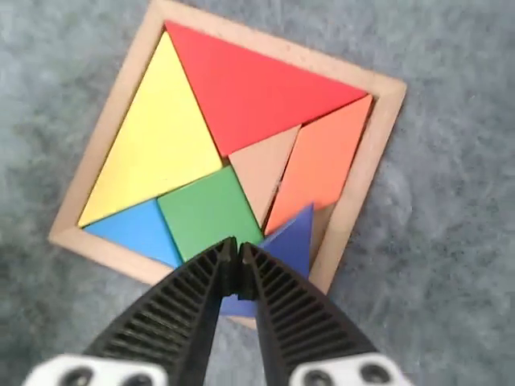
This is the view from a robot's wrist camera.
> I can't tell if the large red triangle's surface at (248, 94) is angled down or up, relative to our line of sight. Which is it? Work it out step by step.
Normal (right, down, forward): x=-0.07, y=-0.08, z=-0.99
Result: up
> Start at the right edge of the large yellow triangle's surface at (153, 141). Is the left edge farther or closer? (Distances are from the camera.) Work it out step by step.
Normal (right, down, forward): x=-0.07, y=-0.08, z=-0.99
Result: farther
